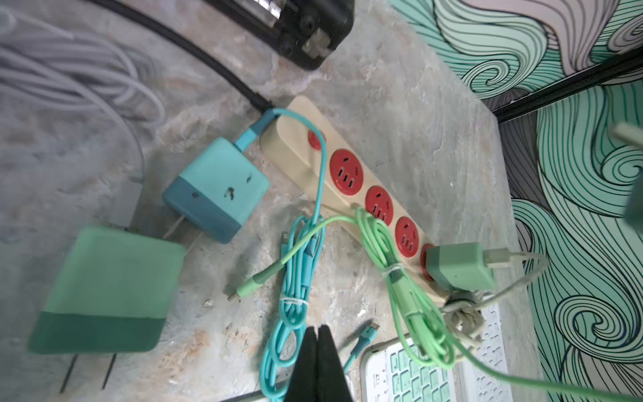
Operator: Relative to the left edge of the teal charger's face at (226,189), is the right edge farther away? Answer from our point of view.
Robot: Yes.
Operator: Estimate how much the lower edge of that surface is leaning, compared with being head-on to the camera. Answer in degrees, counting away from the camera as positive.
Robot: -13
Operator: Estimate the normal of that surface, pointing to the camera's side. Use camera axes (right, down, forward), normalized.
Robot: x=0.61, y=-0.18, z=-0.77
